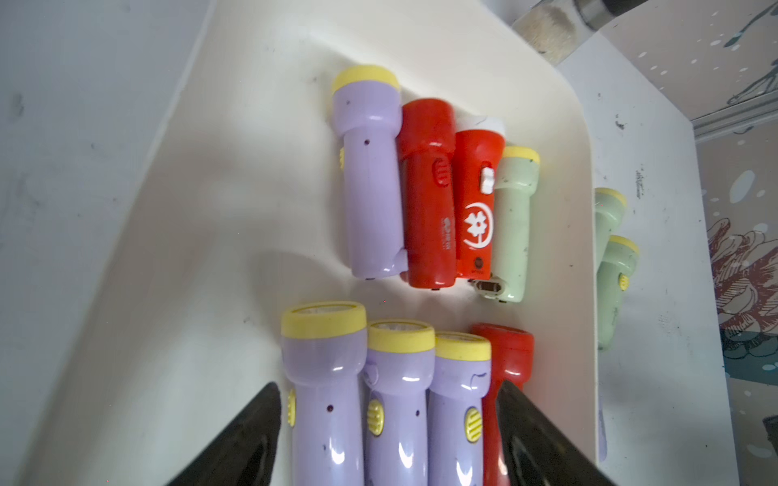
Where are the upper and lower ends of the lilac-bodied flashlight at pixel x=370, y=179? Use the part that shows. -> x=366, y=65 and x=374, y=278
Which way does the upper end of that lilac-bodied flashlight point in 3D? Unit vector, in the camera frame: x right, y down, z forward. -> [-0.04, -1.00, 0.00]
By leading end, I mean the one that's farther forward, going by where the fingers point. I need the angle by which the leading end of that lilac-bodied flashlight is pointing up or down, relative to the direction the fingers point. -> 62° up
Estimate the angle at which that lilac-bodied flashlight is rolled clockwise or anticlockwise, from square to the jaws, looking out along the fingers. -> 3° anticlockwise
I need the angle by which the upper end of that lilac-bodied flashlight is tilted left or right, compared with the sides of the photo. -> 2° left
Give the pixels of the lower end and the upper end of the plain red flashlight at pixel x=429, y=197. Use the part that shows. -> x=433, y=289 and x=424, y=98
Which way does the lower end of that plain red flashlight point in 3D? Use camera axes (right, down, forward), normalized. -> [0.04, 1.00, -0.06]
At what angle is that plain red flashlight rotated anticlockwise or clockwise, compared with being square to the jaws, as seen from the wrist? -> 2° anticlockwise
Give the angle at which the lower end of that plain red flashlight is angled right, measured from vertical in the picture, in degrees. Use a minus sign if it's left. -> 3
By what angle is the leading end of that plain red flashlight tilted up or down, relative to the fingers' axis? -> 59° up
